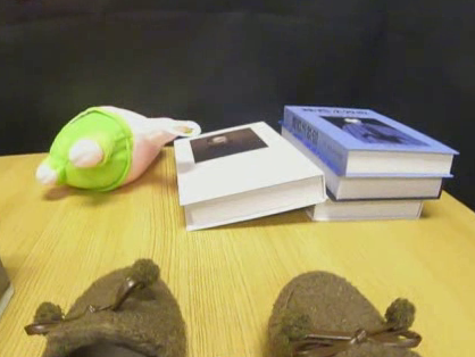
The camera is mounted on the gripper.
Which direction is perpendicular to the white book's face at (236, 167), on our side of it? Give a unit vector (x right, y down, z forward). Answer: (-0.21, -0.89, -0.41)
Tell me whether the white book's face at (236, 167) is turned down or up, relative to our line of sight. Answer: up
